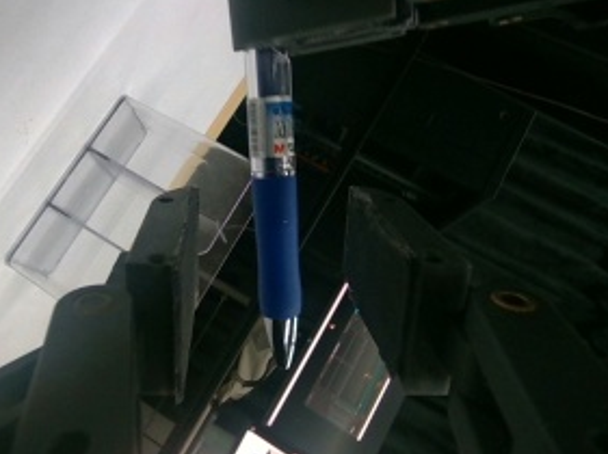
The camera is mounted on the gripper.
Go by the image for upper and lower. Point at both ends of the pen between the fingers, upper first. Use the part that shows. column 267, row 48 and column 284, row 368
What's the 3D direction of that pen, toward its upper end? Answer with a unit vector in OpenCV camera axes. [-0.03, -0.96, -0.28]
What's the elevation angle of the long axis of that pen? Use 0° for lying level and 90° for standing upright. 29°
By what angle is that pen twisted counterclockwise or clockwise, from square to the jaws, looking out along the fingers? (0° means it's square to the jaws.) counterclockwise by 5°
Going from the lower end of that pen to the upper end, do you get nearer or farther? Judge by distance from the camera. nearer
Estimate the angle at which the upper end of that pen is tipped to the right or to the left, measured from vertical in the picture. to the left by 3°
